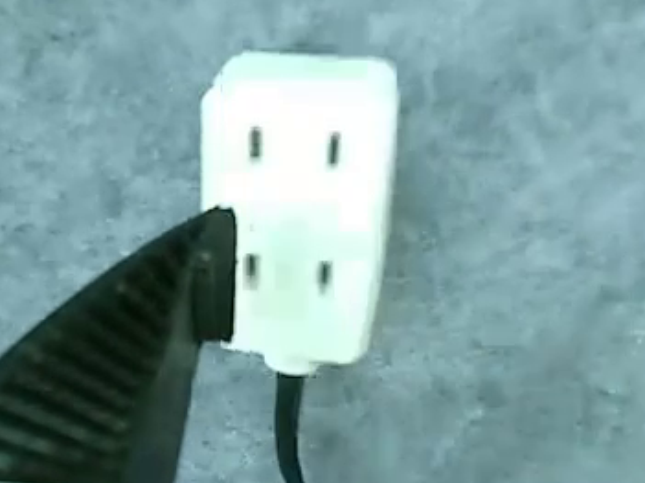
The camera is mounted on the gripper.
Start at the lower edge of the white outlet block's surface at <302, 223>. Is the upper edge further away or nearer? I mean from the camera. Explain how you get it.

Normal (right, down, forward): (-0.11, 0.51, -0.85)
Result: nearer

